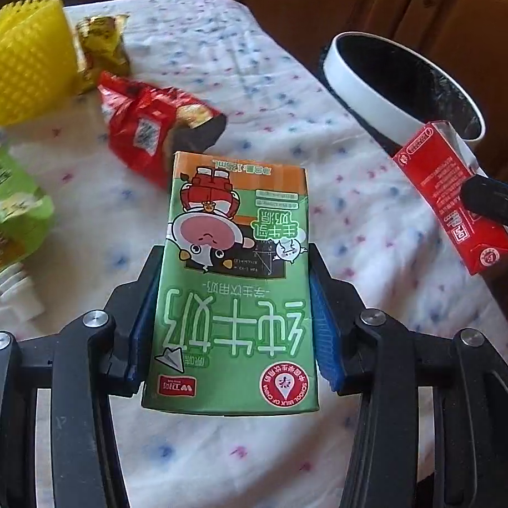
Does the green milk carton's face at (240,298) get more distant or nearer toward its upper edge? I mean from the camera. More distant
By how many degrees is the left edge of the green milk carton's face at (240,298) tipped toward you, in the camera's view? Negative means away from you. 9
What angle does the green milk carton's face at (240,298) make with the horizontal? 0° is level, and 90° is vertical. 6 degrees
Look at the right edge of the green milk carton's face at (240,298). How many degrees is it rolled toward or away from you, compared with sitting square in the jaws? Away from me by 7 degrees
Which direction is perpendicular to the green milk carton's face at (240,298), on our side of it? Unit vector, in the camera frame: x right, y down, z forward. (0.18, -0.38, -0.91)
